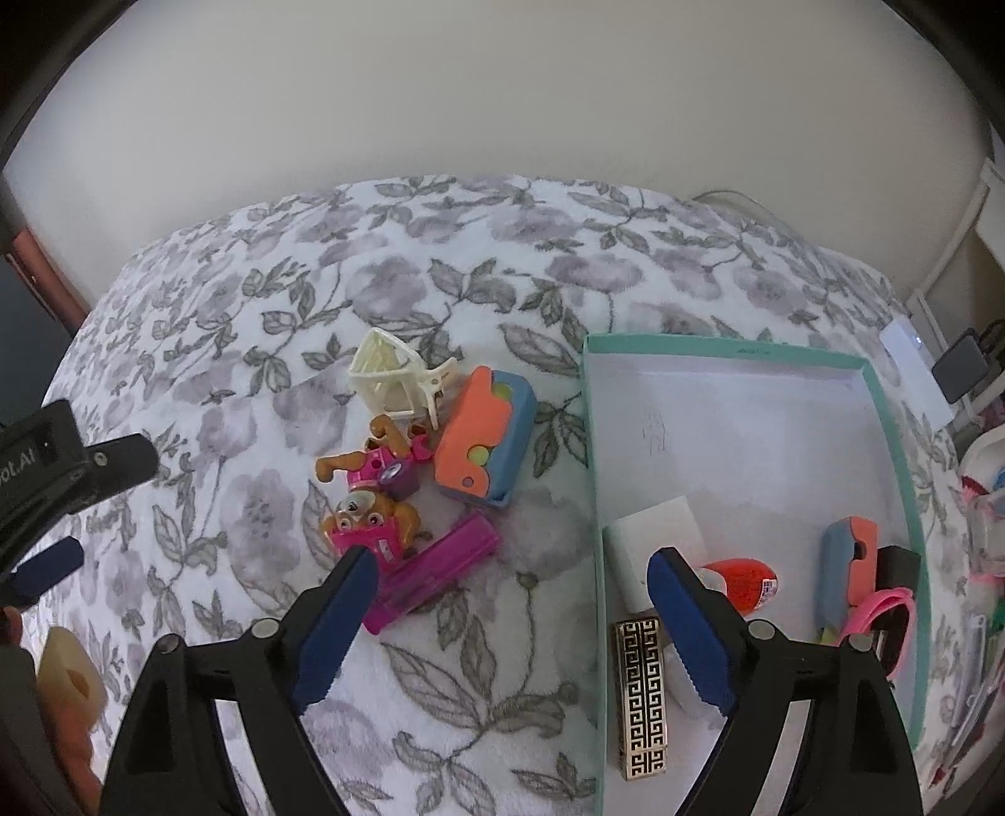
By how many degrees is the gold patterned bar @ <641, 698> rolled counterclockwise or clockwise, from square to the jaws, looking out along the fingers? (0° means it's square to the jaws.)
4 degrees CCW

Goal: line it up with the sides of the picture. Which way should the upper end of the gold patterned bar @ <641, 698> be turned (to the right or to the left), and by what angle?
Turn it 2 degrees right

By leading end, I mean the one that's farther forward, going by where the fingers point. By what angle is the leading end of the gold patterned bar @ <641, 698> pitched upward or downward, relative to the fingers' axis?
50 degrees up

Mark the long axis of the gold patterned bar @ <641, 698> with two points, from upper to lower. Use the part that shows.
<636, 615> and <642, 779>

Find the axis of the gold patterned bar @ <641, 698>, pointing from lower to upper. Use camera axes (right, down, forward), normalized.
[-0.04, -0.86, 0.50]

